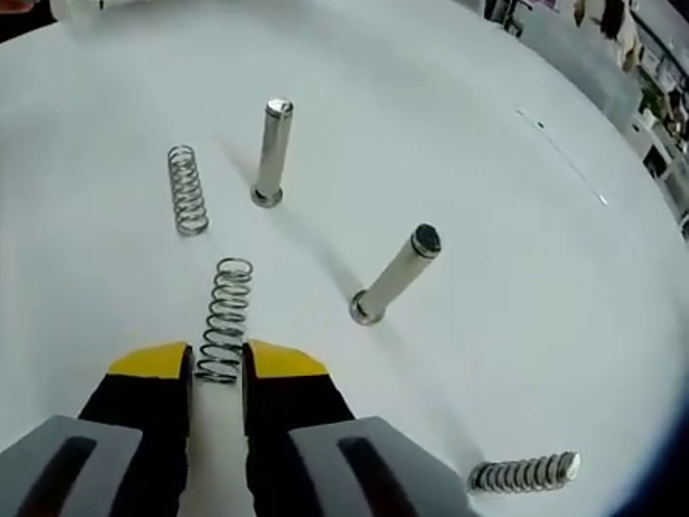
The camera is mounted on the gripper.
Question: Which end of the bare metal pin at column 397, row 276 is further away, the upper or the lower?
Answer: Lower.

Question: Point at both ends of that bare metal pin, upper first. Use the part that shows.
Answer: column 435, row 230 and column 355, row 320

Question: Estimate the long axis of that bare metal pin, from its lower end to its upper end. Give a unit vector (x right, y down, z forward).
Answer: x=0.30, y=-0.50, z=-0.82

